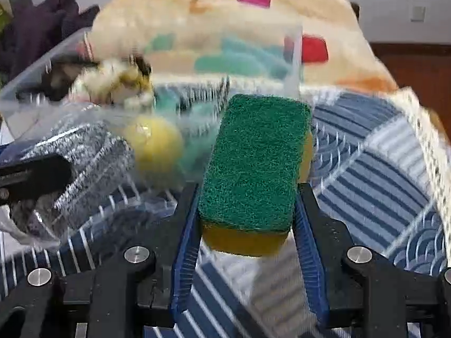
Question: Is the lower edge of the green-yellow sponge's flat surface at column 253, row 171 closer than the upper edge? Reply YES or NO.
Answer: YES

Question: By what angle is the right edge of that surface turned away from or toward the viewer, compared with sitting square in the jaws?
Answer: away from the viewer by 1 deg

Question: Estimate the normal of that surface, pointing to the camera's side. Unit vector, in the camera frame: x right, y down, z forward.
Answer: x=-0.03, y=-0.49, z=-0.87

